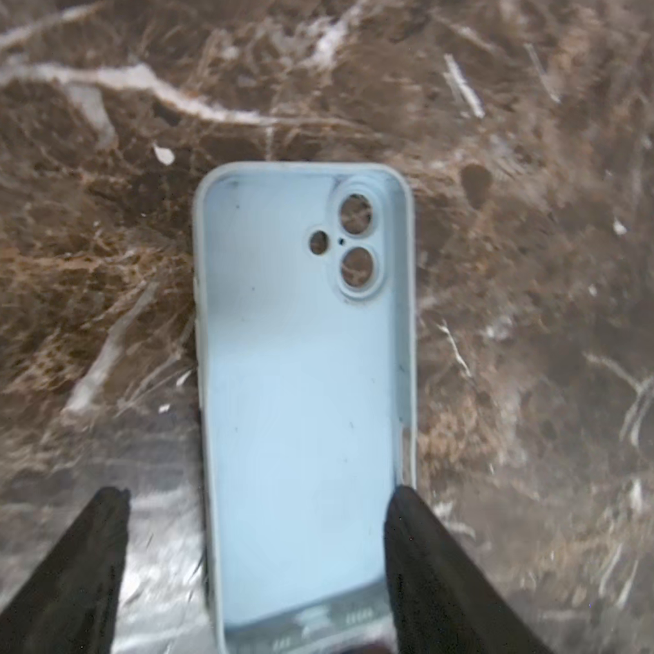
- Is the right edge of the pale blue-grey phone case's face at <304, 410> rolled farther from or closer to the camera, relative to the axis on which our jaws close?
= Farther
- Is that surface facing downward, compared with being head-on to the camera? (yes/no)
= Yes
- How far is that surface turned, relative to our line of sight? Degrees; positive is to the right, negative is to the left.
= 26
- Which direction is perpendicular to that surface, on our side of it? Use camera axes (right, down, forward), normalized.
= (0.46, 0.16, -0.87)
